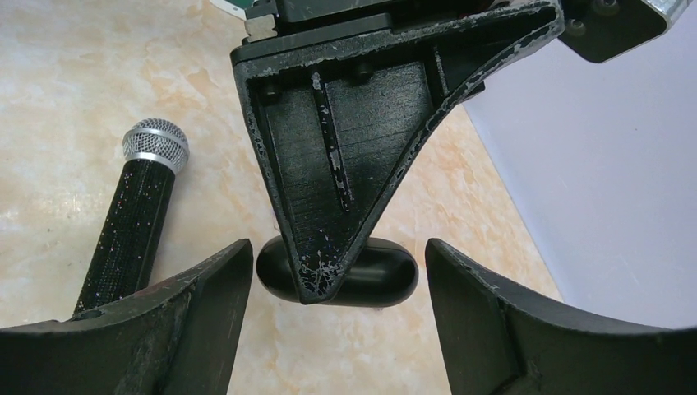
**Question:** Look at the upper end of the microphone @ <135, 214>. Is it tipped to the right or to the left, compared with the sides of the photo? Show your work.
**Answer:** Ends: upper <167, 121>; lower <100, 317>
Result: right

